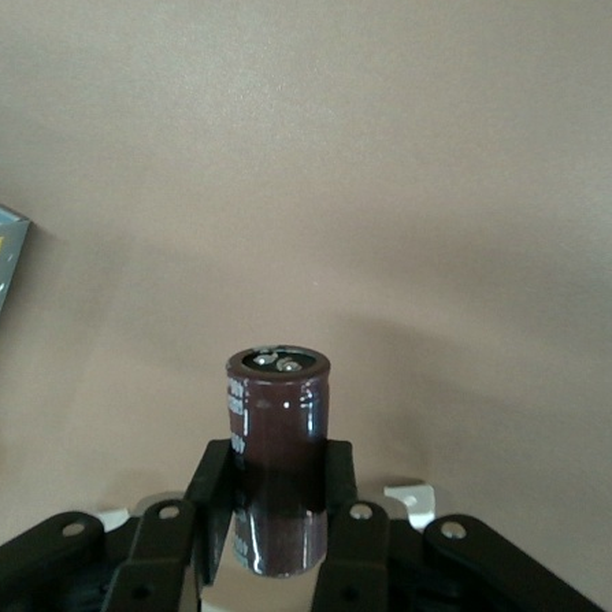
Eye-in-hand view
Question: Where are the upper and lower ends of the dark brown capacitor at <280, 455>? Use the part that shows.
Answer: <275, 345> and <285, 577>

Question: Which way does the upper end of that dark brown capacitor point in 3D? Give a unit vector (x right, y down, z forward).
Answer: x=-0.03, y=-0.99, z=-0.15

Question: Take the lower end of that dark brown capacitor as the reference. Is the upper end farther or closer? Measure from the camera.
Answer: Closer

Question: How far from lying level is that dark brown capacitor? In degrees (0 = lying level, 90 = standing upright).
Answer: 6°

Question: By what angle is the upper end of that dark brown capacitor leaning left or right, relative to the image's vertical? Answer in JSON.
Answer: {"direction": "left", "degrees": 2}

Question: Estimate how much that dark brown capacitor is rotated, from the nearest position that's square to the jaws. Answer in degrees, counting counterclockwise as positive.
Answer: 1

